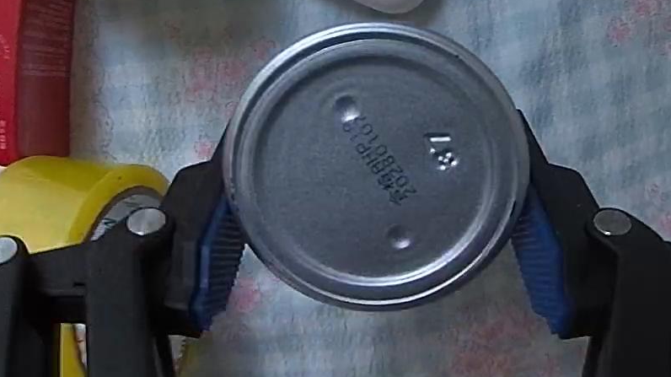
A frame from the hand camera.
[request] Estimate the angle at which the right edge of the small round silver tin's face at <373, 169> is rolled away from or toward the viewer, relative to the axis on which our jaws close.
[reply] 1° toward the viewer
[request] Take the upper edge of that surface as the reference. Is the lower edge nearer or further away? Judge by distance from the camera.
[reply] further away
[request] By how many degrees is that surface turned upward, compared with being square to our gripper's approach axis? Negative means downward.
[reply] 21
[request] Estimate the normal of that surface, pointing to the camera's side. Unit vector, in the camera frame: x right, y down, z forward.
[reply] [-0.09, 0.28, -0.96]
